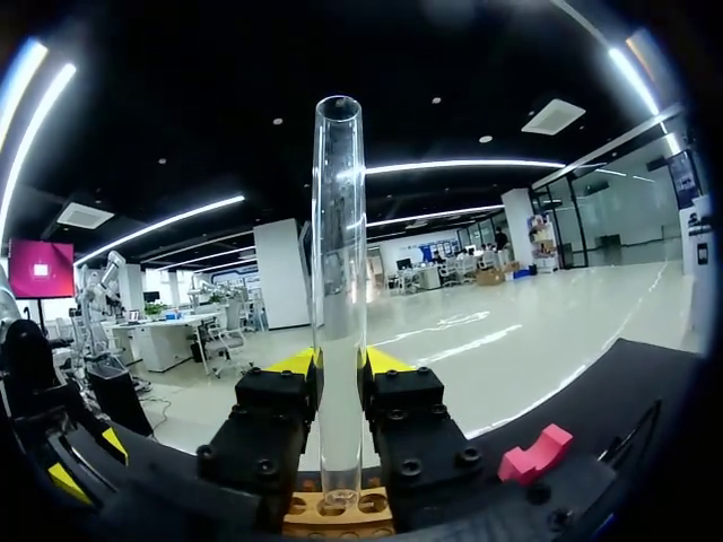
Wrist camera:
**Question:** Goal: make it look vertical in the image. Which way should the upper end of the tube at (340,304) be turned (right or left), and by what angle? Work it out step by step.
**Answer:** Ends: upper (340,96); lower (344,507)
Result: Turn it right by 1°.

